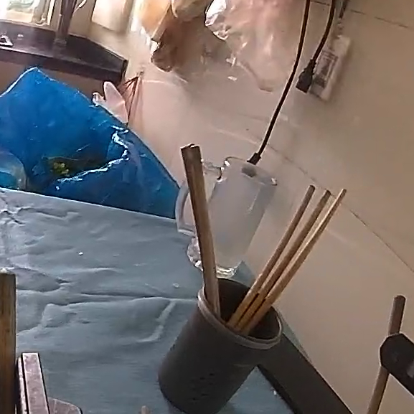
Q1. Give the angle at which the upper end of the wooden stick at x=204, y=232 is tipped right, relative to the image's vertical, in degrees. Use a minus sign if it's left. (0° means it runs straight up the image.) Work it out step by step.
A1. Ends: upper x=188, y=145; lower x=214, y=319
Result: -9

